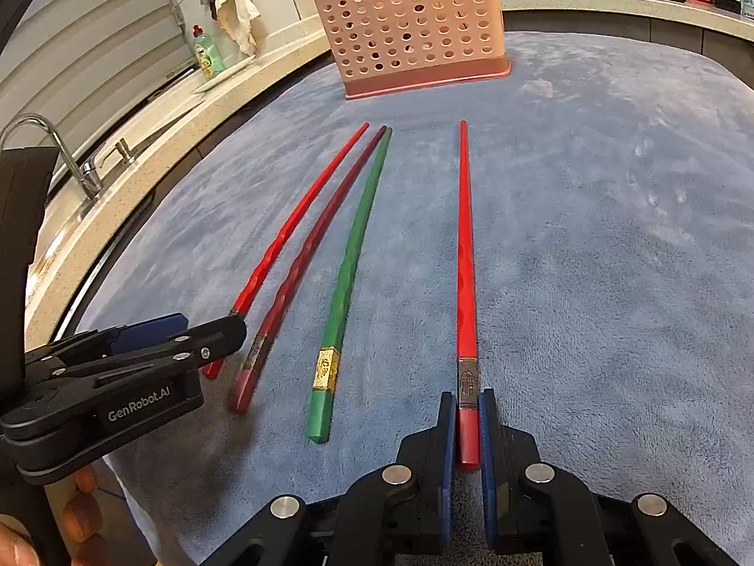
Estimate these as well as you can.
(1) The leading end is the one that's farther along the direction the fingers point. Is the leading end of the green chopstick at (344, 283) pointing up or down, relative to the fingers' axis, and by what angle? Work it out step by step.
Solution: Ends: upper (390, 128); lower (316, 442)
Axis, lower to upper (right, down, forward): x=0.13, y=-0.76, z=0.64
Fingers: x=0.25, y=-0.17, z=0.95
Result: Up by 40 degrees
